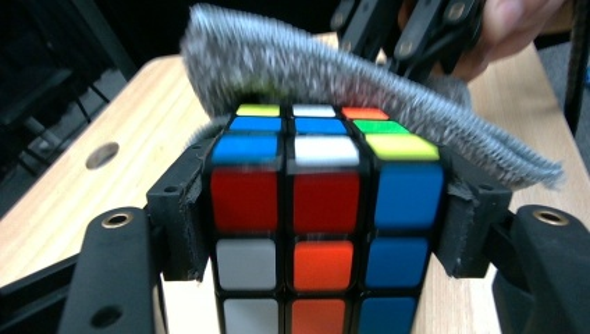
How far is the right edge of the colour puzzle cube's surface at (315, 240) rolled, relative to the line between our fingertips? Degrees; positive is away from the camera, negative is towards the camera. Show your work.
Normal (right, down, forward): x=0.01, y=0.36, z=-0.93
Line between the fingertips: x=1.00, y=0.00, z=0.00
Result: 0

